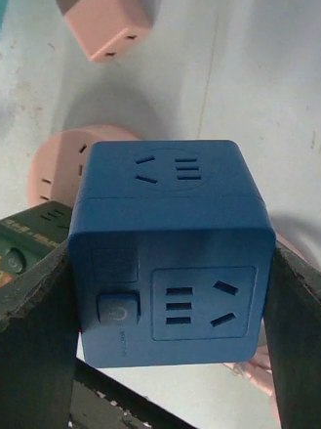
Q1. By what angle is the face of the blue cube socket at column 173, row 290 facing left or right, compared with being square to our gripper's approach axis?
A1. 4° right

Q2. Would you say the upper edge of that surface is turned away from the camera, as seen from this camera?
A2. no

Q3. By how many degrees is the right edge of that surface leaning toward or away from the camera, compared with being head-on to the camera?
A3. 4° away from the camera

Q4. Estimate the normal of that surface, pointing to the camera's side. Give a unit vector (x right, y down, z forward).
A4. x=0.03, y=0.53, z=-0.85

